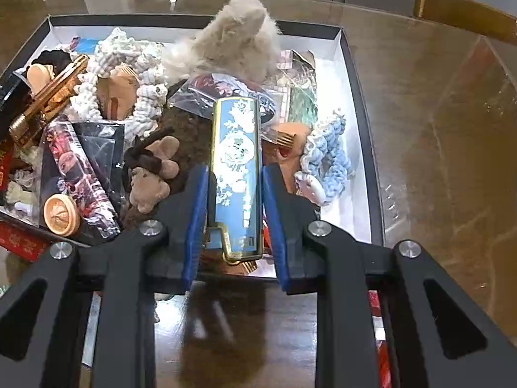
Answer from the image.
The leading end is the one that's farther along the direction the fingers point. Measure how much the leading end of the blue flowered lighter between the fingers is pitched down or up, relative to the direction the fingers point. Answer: 37° up
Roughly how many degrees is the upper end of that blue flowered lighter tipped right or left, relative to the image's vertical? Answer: 2° right
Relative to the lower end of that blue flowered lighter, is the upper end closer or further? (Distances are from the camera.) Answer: further
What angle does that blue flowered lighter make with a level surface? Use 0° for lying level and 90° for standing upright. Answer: 3°
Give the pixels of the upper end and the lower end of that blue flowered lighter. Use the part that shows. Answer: column 236, row 97 and column 232, row 263
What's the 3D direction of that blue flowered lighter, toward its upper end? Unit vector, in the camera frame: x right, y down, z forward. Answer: [-0.01, -0.95, 0.32]
